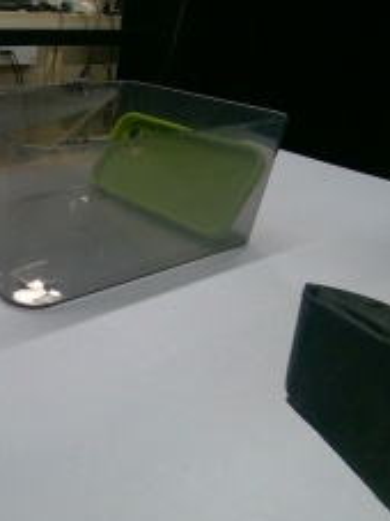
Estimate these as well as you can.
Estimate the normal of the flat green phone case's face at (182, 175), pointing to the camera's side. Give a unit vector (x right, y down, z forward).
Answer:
[0.75, 0.42, -0.51]
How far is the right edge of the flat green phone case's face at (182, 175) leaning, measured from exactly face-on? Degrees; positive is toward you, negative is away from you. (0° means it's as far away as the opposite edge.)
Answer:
-52
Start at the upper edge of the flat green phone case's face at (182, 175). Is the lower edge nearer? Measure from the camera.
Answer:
No.
